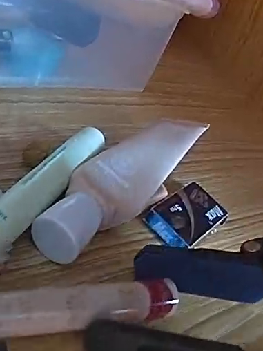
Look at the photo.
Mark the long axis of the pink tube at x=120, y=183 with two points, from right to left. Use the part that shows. x=199, y=115 and x=38, y=249
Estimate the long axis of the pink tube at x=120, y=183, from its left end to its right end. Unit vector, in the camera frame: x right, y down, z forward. x=0.46, y=-0.38, z=0.80
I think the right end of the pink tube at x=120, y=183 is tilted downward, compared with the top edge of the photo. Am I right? no
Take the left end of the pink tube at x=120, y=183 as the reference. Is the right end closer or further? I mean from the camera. further
